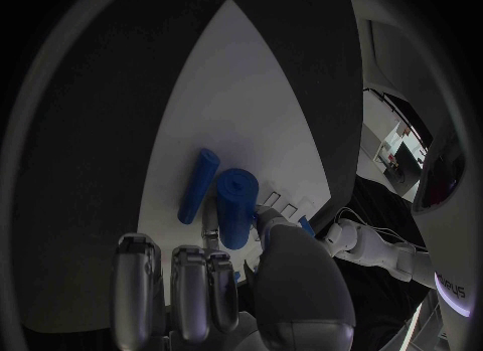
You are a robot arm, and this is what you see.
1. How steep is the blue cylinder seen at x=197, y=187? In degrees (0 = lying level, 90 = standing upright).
0°.
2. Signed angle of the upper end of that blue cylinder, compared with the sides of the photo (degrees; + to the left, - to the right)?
-22
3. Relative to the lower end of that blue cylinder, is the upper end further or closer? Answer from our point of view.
Closer.
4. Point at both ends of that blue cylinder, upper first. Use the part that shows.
x=212, y=152 and x=183, y=223
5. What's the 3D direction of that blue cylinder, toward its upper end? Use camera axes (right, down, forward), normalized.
x=0.56, y=-0.77, z=-0.31
